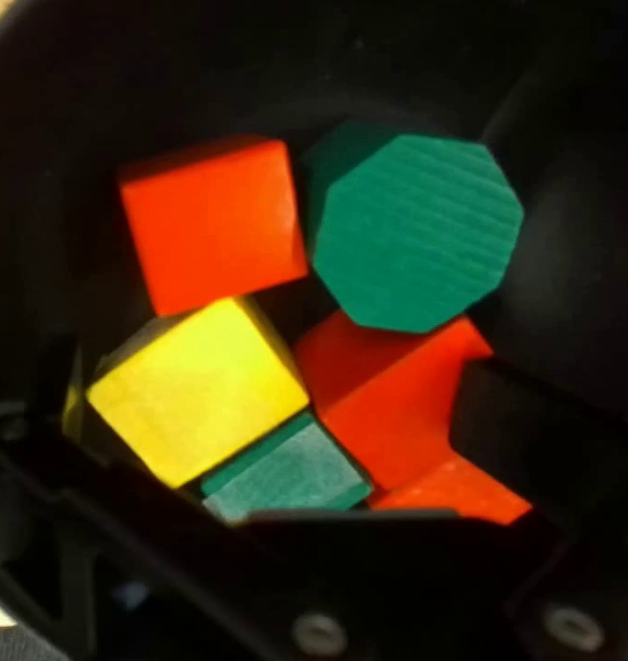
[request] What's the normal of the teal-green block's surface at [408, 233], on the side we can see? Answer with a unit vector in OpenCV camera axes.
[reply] (0.14, 0.45, -0.88)
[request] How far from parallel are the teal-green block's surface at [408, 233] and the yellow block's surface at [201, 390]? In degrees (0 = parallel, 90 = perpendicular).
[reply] 9°
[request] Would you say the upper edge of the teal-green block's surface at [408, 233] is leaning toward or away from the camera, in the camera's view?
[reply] toward the camera
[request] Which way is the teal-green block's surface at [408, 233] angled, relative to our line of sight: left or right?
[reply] right
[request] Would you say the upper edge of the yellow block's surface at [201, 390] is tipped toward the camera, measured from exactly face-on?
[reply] yes
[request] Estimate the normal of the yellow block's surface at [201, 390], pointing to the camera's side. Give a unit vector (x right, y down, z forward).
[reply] (0.23, 0.33, -0.92)
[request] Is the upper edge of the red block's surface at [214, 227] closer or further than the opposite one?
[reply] closer
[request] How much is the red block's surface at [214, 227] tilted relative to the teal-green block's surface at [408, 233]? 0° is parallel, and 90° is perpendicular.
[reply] 8°
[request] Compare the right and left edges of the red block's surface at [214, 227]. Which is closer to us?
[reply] the left edge
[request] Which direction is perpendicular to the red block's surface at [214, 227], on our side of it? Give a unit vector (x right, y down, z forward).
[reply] (0.27, 0.39, -0.88)
